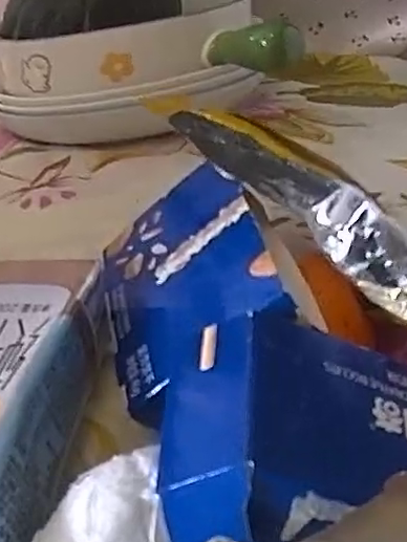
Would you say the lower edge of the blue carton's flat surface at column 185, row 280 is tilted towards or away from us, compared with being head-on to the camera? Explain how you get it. Normal (right, down, forward): (-0.65, -0.56, -0.52)
Result: towards
